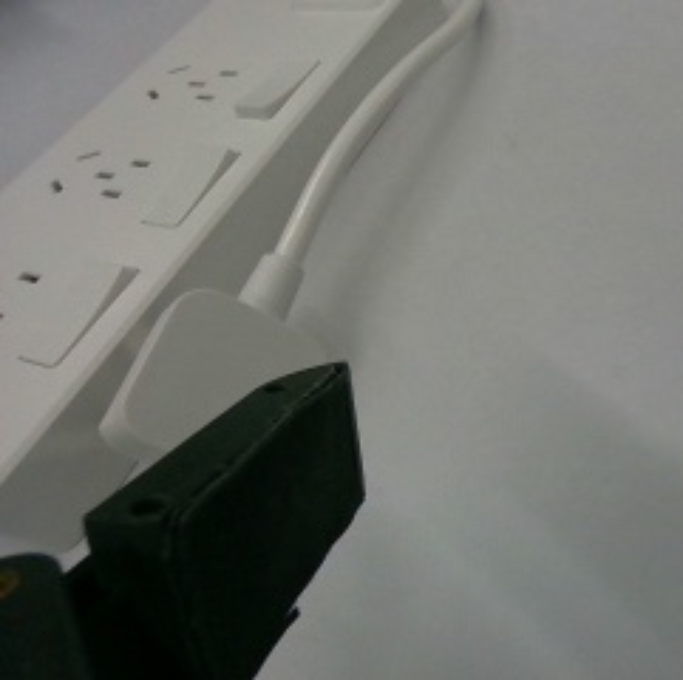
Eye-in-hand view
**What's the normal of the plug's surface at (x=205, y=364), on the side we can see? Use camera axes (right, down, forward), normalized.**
[0.54, -0.25, -0.80]

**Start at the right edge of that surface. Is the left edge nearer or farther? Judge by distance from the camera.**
nearer

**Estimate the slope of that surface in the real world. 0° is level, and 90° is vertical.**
64 degrees

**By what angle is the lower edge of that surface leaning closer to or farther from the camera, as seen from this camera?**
14 degrees closer to the camera

